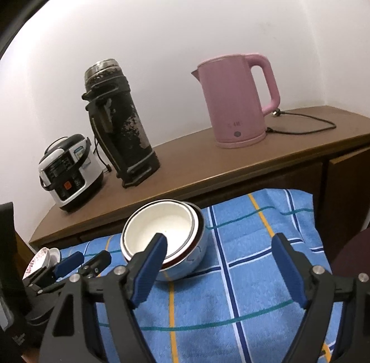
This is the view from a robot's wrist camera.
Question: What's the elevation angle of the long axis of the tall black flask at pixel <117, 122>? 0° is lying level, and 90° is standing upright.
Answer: 88 degrees

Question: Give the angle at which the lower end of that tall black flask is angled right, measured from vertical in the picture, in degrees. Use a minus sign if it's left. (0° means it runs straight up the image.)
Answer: 21

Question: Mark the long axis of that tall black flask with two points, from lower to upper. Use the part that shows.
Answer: <143, 181> and <98, 61>

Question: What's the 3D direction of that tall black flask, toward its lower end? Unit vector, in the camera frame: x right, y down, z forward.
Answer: [0.33, 0.83, 0.44]

